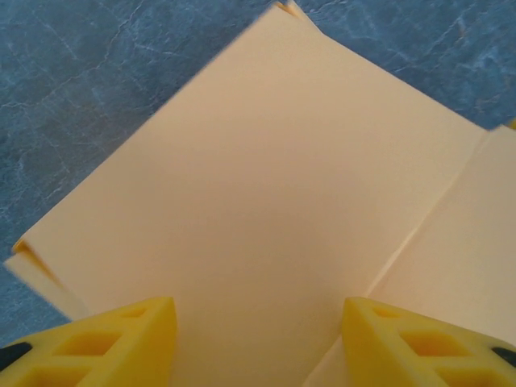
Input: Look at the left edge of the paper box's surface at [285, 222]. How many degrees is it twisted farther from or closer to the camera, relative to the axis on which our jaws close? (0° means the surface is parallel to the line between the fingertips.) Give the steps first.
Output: Normal (right, down, forward): (-0.01, -0.31, -0.95)
Line between the fingertips: (1.00, -0.02, -0.01)
Result: 0 deg.
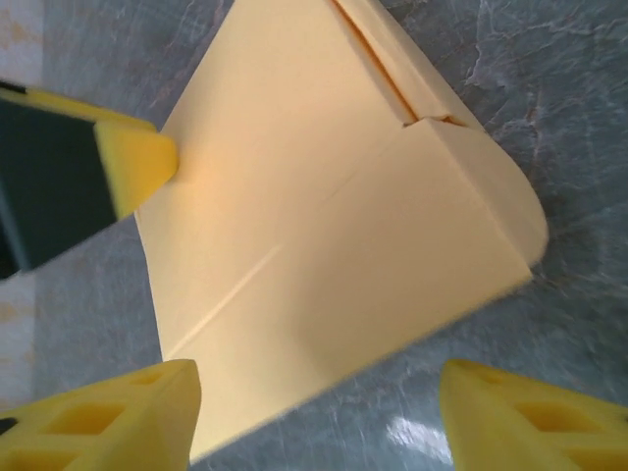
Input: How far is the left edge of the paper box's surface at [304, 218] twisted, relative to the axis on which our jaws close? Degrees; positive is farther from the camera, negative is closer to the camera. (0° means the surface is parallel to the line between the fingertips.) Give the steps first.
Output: Normal (right, down, forward): (-0.68, -0.06, -0.73)
Line between the fingertips: (1.00, 0.00, -0.01)
Result: 42
